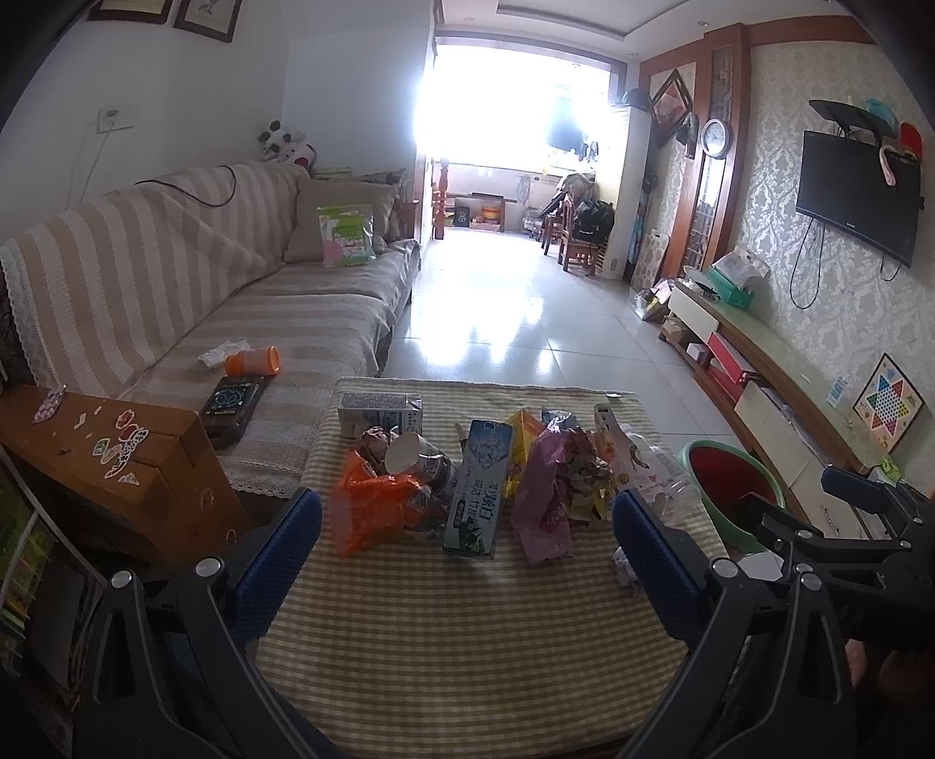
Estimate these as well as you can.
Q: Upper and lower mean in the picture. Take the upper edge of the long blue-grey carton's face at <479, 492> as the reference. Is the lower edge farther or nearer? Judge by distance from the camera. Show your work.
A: Normal (right, down, forward): x=-0.15, y=-0.65, z=-0.75
Result: nearer
